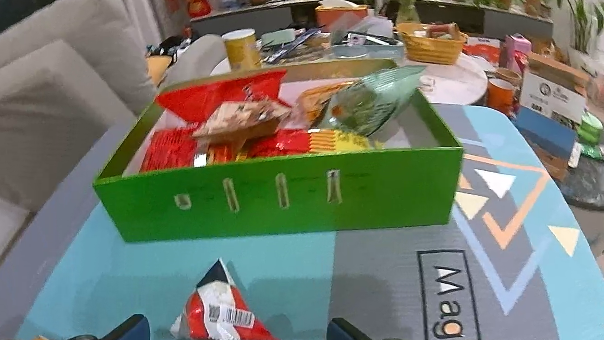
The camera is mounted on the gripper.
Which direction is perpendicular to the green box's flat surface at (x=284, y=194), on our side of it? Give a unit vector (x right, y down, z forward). [0.01, 0.57, -0.82]
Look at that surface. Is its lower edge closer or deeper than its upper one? deeper
